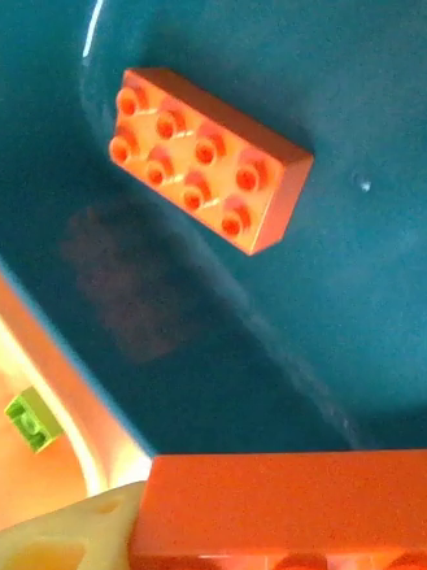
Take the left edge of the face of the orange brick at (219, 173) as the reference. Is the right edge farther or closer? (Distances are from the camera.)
closer
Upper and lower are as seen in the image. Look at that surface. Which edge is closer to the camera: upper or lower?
upper
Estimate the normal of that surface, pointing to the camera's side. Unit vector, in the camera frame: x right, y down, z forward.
(-0.56, 0.30, -0.77)
